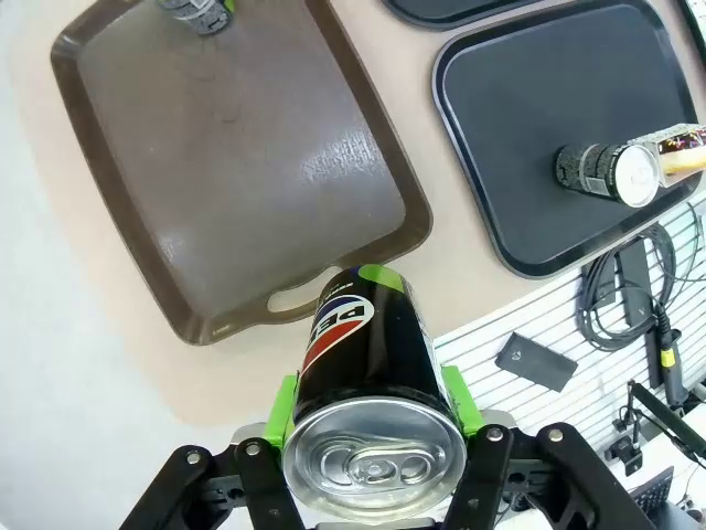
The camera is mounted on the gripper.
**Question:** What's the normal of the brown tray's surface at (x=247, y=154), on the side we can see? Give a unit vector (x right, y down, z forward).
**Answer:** [0.02, 0.27, -0.96]

